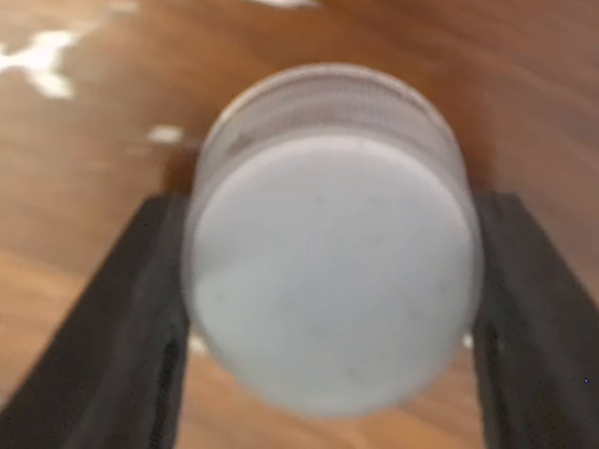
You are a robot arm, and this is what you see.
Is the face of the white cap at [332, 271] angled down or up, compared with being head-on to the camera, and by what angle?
34 degrees down.
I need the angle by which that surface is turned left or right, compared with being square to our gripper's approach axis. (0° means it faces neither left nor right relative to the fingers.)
0 degrees.
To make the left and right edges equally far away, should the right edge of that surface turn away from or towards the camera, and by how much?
Turn it 3 degrees towards the camera.
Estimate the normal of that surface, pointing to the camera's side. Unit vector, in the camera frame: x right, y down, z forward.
[0.00, 0.51, -0.86]
